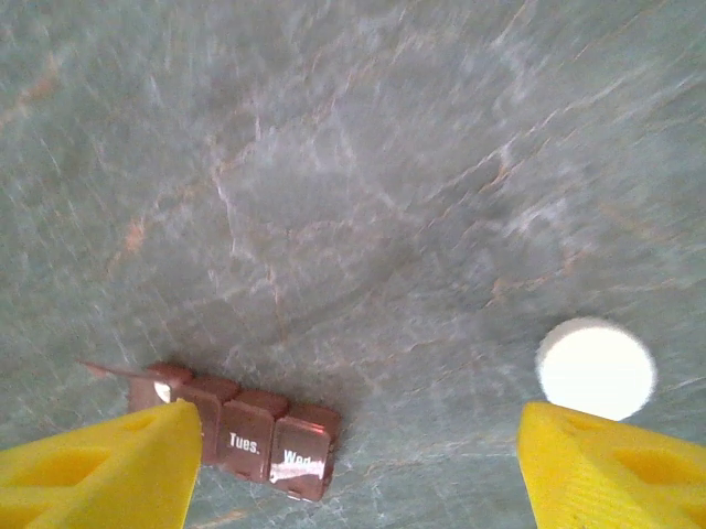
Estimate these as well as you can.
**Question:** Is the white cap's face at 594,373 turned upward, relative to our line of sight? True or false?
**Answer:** False.

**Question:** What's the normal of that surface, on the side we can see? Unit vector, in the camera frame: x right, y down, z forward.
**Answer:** x=-0.26, y=0.12, z=-0.96

